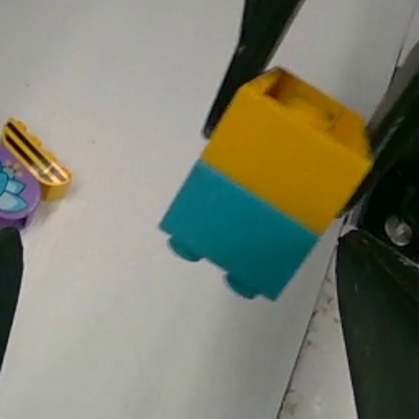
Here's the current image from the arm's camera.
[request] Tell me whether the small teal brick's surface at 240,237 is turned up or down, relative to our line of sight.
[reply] down
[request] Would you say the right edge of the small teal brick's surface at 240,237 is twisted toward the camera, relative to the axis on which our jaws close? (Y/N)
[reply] Y
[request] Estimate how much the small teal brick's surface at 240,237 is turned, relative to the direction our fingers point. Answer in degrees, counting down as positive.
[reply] -34
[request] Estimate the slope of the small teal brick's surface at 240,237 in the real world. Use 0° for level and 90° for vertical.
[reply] 55°
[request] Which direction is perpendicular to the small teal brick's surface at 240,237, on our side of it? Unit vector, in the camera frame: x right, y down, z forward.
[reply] [-0.23, 0.34, -0.91]
